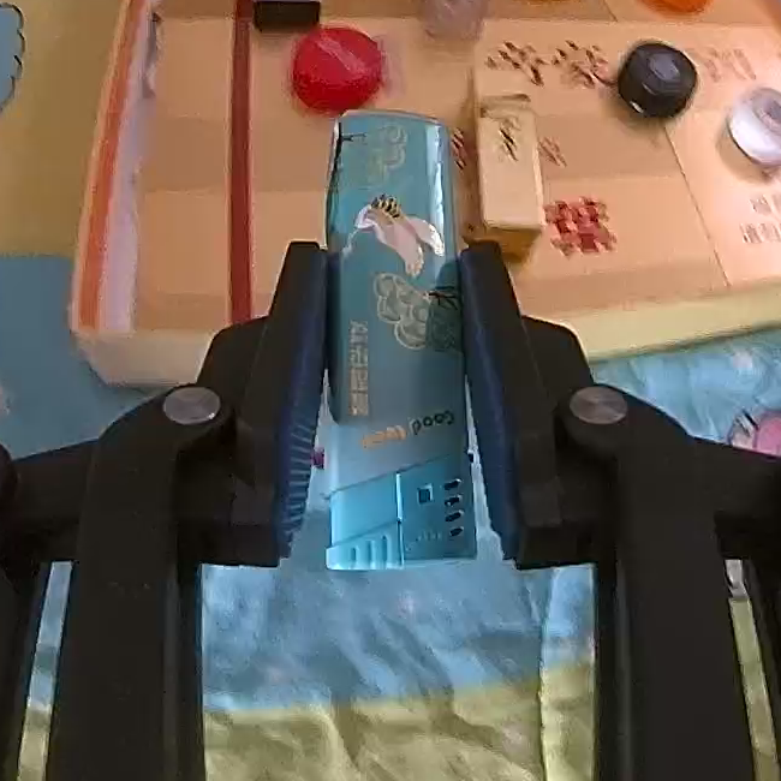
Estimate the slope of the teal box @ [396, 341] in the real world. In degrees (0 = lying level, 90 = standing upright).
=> 9 deg.
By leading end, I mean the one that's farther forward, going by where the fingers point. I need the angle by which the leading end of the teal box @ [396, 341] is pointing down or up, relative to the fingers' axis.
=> 38 deg up.
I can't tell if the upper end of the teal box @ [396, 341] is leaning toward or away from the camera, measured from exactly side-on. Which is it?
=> Away.
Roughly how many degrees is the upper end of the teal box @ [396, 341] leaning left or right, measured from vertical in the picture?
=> 3 deg left.
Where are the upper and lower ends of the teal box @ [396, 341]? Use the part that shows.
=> [386, 111] and [408, 568]
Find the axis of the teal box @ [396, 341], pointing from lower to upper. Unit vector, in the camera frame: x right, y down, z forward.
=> [-0.04, -0.98, 0.21]
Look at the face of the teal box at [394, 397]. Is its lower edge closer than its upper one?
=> Yes.
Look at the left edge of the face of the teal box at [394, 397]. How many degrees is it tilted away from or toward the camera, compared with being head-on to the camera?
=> 3 deg toward.
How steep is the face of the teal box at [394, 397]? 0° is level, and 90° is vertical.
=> 11 deg.
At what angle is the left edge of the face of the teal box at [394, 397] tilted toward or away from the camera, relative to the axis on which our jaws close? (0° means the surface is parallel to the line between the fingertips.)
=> 3 deg toward.
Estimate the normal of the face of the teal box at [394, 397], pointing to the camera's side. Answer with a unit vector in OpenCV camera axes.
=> [0.05, -0.19, -0.98]
